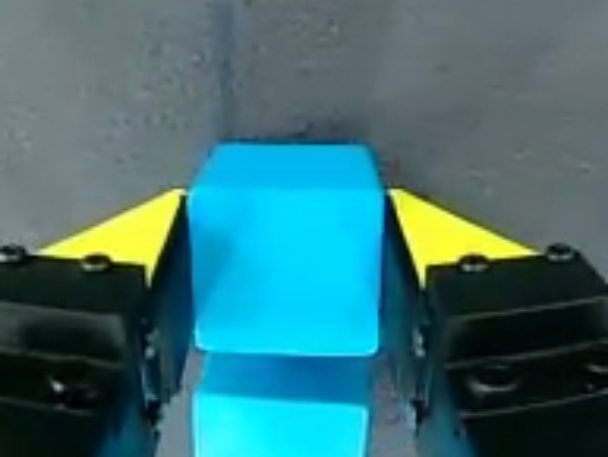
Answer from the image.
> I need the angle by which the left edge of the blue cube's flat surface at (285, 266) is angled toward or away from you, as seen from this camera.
5° away
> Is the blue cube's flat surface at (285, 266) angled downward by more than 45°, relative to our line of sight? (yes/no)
no
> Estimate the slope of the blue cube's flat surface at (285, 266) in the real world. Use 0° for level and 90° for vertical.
1°
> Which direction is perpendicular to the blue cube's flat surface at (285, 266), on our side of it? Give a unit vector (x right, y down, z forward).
(-0.05, 0.33, -0.94)
